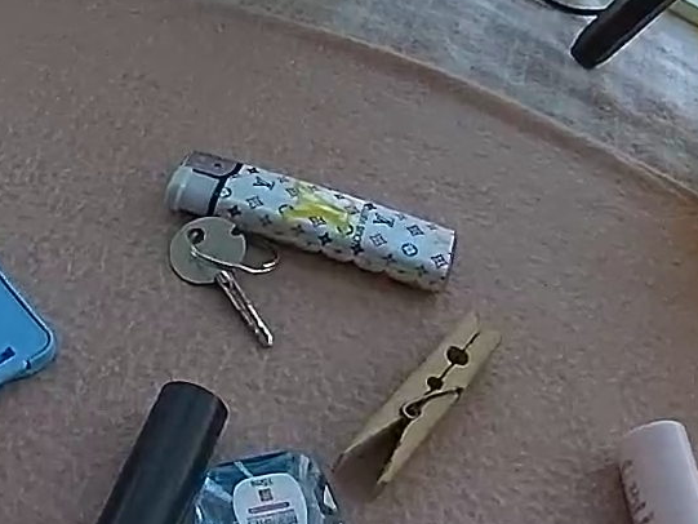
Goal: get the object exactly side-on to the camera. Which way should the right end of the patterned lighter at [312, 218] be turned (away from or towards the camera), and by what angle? turn it 6° away from the camera
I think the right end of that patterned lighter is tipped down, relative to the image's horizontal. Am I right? yep
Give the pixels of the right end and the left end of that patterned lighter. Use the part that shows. [452, 268] and [170, 174]
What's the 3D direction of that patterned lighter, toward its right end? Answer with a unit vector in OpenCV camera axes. x=0.95, y=0.32, z=-0.03
